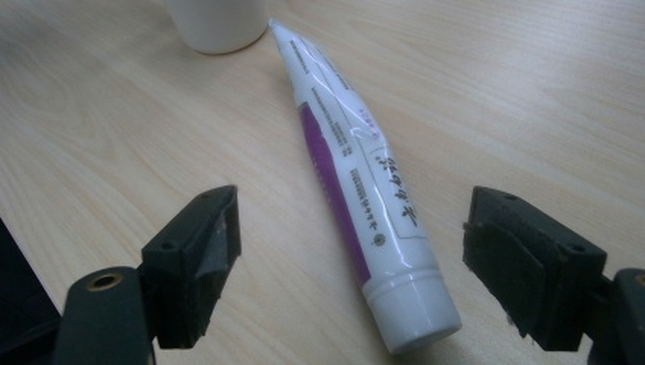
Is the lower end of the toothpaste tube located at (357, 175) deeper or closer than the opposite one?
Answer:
Closer.
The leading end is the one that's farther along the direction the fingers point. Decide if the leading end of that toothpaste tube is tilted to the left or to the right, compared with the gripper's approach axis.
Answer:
Left.
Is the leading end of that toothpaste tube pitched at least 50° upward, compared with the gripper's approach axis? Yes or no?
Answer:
No.
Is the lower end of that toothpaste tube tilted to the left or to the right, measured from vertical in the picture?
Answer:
Right.
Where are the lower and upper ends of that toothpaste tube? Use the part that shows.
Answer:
(431, 342) and (285, 13)
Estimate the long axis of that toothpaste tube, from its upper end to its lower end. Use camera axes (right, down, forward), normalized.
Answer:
x=0.29, y=0.79, z=-0.54
